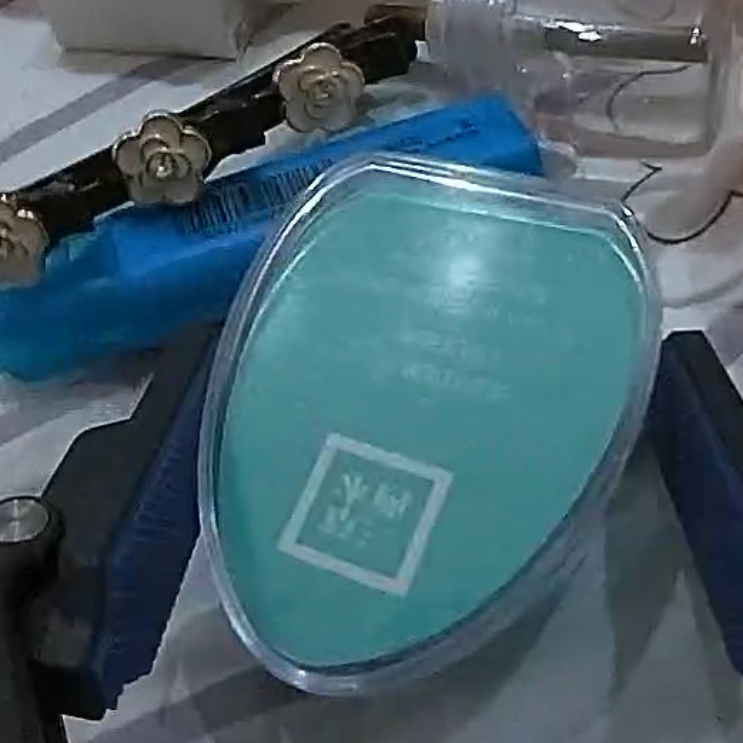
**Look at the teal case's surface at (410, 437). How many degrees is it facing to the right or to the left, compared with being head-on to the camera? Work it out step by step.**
Normal (right, down, forward): (-0.23, -0.35, -0.91)
Result: To the left by 11 degrees.

